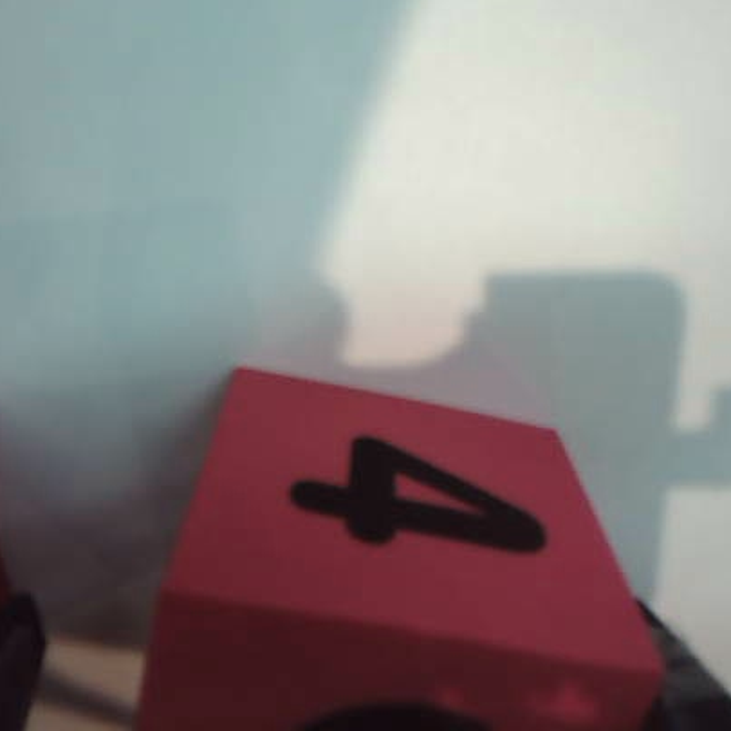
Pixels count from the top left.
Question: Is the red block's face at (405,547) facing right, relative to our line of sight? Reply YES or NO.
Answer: YES

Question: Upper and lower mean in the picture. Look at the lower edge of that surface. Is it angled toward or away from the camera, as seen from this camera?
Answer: toward

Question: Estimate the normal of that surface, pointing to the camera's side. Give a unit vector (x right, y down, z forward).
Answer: [0.22, -0.88, -0.42]

